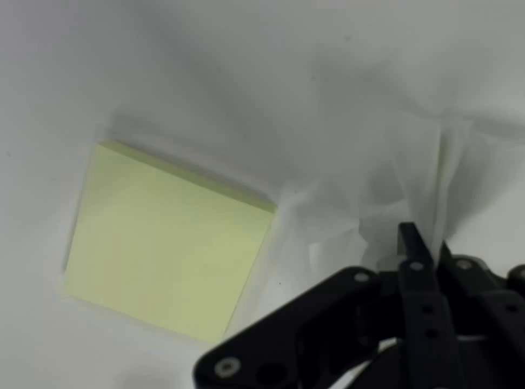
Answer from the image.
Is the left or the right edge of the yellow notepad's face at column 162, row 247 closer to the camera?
the right edge
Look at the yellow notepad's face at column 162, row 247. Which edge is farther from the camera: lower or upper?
the lower edge
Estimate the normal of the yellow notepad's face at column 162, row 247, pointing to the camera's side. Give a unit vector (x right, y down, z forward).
[-0.19, 0.34, -0.92]
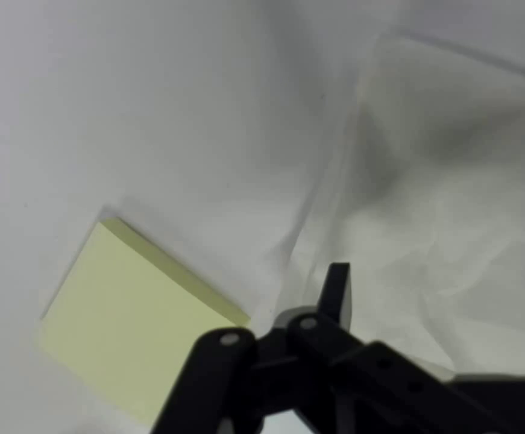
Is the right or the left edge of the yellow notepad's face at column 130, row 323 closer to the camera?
the right edge
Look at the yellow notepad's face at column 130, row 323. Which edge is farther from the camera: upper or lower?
the lower edge
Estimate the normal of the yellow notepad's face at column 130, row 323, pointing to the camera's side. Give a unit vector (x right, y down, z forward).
[-0.39, 0.26, -0.88]
